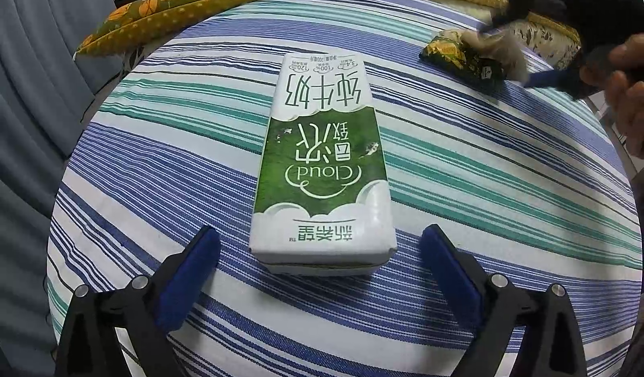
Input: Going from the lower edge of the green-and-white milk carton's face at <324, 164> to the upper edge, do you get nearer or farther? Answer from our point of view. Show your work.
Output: Normal (right, down, forward): (-0.04, -0.50, -0.87)
Result: farther
